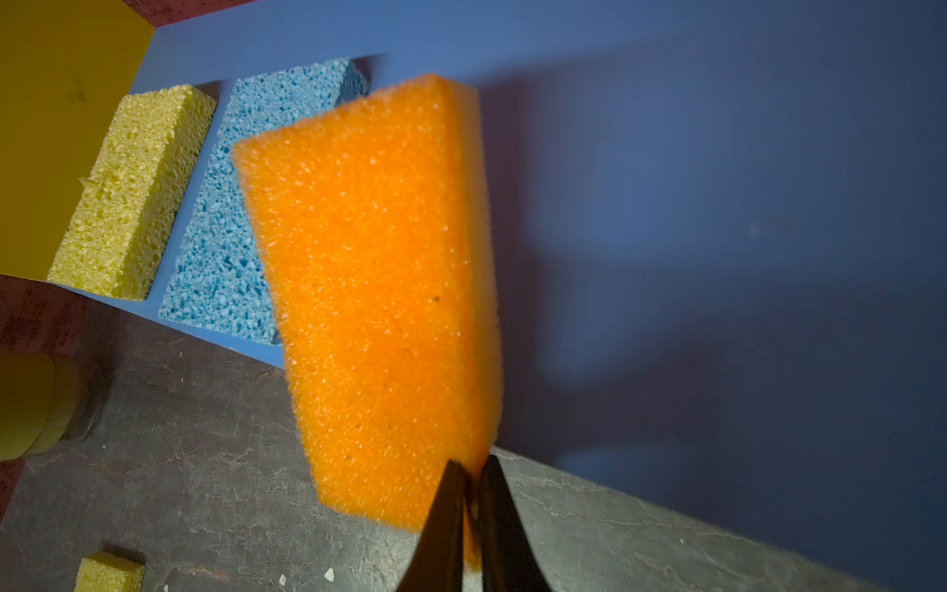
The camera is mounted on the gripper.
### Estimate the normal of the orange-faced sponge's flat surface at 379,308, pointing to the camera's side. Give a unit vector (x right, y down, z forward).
[-0.35, 0.16, -0.92]

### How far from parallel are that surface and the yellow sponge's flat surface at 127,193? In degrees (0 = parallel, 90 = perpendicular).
22 deg

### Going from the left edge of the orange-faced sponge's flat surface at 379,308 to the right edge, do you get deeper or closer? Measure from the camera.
closer

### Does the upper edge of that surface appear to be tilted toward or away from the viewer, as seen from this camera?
toward

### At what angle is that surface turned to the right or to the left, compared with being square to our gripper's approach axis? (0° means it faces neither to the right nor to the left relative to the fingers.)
left by 23 deg

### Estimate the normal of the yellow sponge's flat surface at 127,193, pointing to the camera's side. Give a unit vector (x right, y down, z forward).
[-0.33, -0.22, -0.92]

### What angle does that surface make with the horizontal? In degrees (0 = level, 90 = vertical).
0 deg

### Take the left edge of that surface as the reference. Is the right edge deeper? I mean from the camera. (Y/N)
N

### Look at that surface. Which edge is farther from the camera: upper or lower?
upper

